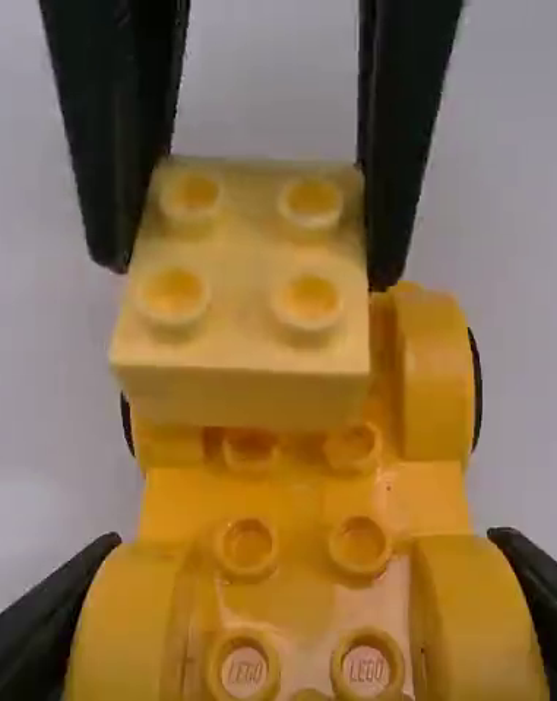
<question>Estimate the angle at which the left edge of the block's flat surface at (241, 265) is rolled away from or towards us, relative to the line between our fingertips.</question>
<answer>towards us by 2°</answer>
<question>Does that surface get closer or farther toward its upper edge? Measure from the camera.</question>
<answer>farther</answer>
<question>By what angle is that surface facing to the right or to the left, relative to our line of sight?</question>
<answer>to the left by 4°</answer>
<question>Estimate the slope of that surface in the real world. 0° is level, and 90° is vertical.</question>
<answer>10°</answer>
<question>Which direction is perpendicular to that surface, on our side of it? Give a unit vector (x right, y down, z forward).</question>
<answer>x=-0.01, y=-0.44, z=-0.90</answer>
